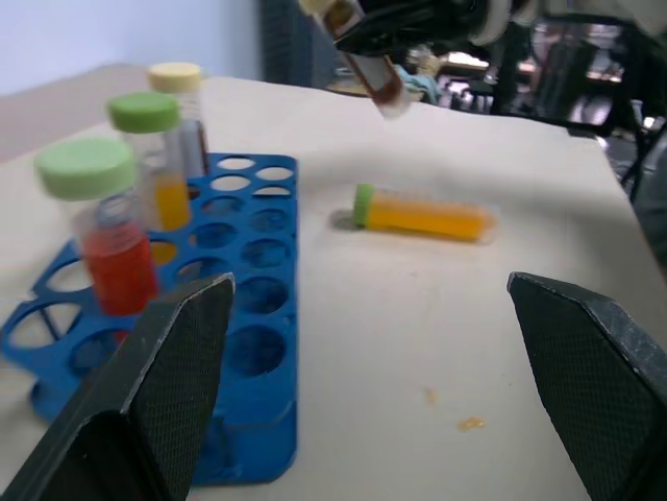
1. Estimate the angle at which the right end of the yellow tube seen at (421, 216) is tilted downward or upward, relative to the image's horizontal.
downward by 10 deg
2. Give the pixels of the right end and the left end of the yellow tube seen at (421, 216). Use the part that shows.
(493, 229) and (354, 205)
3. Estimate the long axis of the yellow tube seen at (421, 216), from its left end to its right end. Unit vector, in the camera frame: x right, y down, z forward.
[0.98, 0.17, -0.07]
